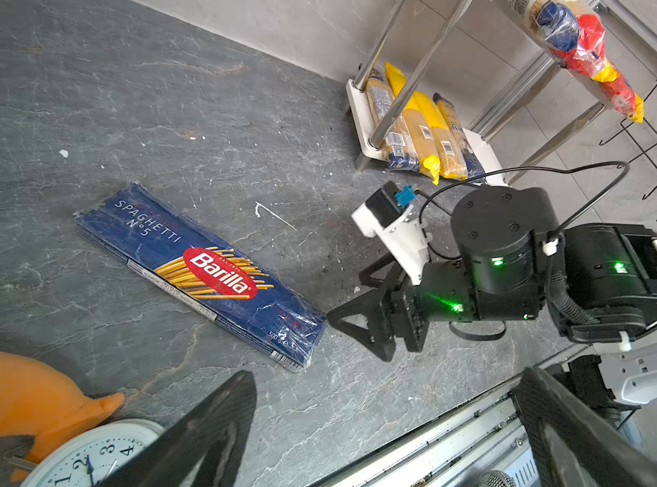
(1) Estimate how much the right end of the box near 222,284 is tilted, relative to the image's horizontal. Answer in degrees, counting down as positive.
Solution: 34
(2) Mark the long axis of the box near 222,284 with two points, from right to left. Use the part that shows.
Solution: 318,348 and 95,198
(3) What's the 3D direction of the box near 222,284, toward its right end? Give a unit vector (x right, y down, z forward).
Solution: (0.81, 0.58, 0.00)
